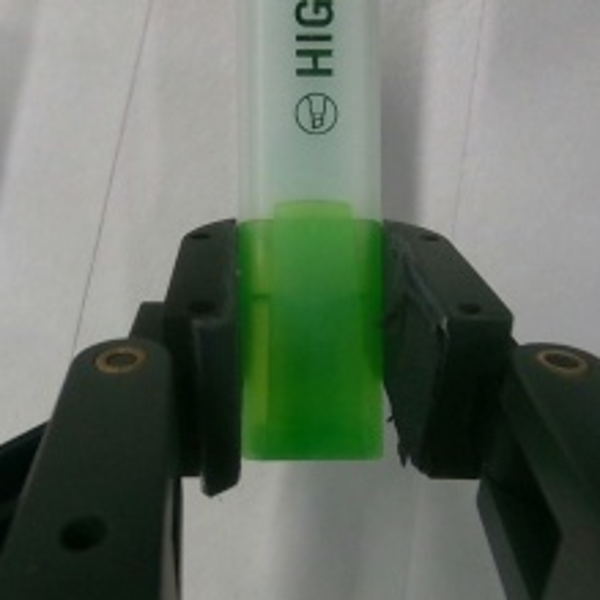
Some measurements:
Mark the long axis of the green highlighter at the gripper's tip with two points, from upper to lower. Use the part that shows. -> (316,0) and (301,460)
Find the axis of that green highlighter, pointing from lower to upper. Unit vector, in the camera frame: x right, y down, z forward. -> x=0.03, y=-1.00, z=0.08
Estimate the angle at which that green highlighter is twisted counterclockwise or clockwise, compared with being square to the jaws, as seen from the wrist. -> 2° clockwise
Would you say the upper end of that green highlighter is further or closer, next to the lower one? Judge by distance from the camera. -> further
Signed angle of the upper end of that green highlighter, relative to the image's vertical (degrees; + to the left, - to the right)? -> -2
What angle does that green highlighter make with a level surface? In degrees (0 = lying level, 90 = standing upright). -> 7°
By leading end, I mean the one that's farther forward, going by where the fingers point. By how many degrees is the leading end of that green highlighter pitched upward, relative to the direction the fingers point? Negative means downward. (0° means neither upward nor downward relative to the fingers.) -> 71
